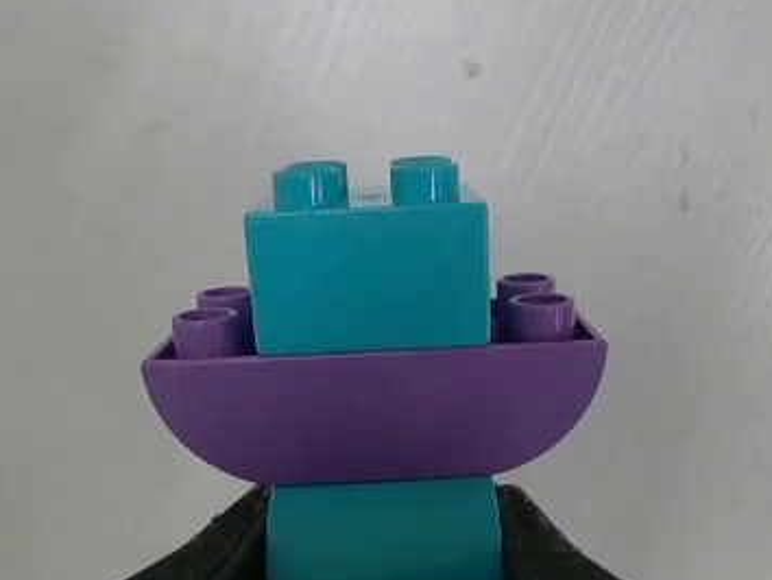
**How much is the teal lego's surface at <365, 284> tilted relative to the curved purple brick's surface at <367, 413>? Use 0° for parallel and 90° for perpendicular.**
8 degrees

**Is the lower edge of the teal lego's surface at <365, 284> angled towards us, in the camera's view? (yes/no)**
no

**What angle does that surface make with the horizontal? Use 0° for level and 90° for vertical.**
5 degrees

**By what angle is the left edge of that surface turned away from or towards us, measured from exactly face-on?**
2 degrees away

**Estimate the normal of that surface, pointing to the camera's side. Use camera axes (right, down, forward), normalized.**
x=-0.01, y=0.16, z=-0.99

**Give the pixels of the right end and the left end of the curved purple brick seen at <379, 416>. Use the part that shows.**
<608, 406> and <145, 426>

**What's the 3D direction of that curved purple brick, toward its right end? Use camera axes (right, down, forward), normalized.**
x=1.00, y=-0.04, z=-0.02

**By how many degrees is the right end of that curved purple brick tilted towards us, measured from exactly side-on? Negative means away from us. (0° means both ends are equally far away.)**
2

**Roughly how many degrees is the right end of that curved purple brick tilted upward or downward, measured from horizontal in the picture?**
2 degrees up

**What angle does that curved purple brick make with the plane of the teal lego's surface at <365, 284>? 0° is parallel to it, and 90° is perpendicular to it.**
0 degrees

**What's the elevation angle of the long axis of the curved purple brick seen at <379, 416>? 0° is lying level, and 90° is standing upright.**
4 degrees

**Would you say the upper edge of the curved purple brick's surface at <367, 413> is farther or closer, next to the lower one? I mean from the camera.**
closer

